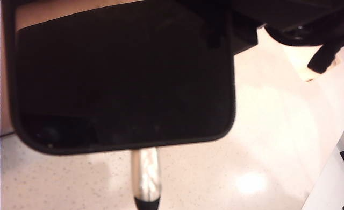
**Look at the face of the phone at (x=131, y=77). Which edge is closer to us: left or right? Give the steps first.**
Normal (right, down, forward): [0.36, -0.16, -0.92]
Result: Left.

